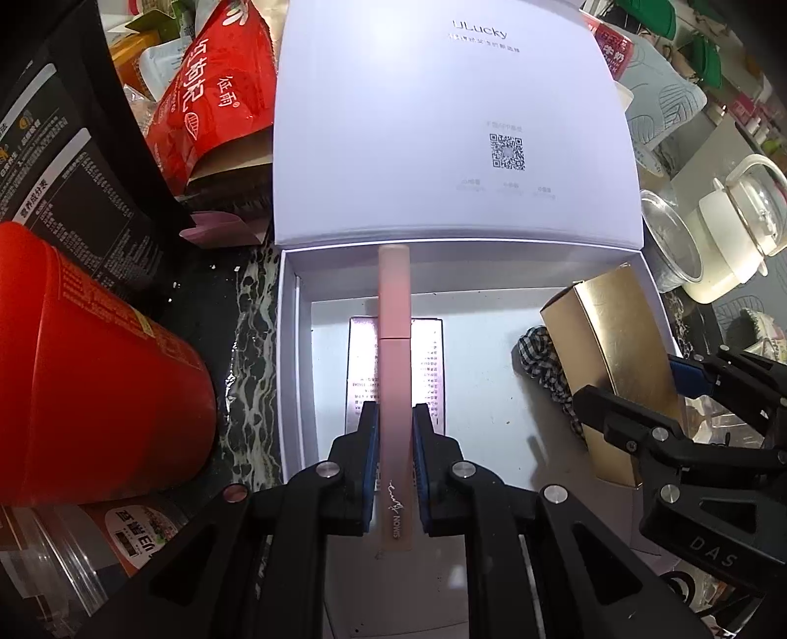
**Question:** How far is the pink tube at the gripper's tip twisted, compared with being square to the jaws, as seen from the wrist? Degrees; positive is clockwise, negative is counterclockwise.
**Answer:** -1

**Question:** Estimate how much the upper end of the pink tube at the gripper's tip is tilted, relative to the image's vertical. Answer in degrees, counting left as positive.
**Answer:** 0

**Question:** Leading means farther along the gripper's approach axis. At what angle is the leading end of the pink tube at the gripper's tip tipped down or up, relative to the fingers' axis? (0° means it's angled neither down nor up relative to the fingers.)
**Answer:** 67° up.

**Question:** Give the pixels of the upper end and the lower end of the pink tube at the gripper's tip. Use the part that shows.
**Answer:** x=394, y=244 and x=396, y=551

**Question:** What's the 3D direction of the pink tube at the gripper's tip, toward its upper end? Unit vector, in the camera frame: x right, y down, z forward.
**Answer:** (-0.01, -0.99, 0.17)

